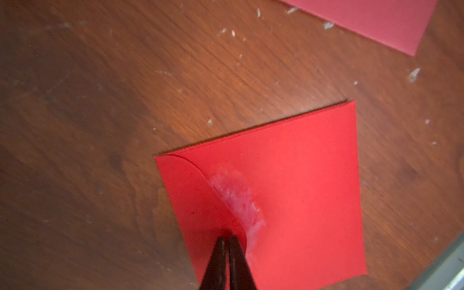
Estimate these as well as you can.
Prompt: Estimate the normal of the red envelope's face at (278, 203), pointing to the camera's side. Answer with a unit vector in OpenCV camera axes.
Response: [0.13, 0.16, -0.98]

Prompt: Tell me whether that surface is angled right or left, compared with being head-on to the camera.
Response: Right

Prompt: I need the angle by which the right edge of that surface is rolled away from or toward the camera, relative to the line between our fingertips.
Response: Away by 6 deg

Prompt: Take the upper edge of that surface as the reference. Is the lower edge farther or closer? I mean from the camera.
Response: Farther

